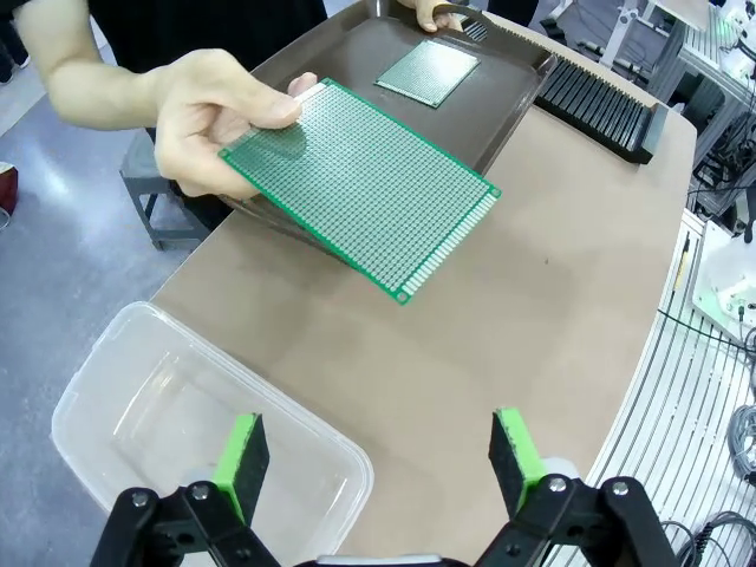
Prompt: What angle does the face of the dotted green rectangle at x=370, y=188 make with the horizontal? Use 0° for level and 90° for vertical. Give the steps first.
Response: Normal (right, down, forward): [0.02, -0.37, -0.93]
Up: [0.02, -0.42, -0.91]
Result: 3 deg

